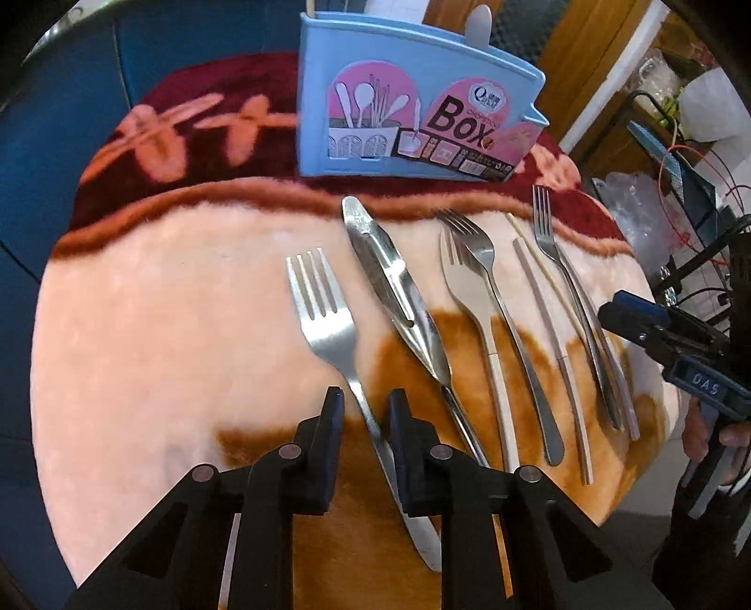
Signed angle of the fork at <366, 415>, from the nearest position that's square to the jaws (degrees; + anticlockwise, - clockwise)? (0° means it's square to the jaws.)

27

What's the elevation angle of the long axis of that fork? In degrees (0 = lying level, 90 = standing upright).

0 degrees

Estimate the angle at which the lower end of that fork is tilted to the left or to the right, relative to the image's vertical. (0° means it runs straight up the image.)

to the right by 23 degrees

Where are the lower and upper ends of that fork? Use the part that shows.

<439, 571> and <300, 251>

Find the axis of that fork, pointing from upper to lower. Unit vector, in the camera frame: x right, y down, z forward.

[0.40, 0.86, -0.31]

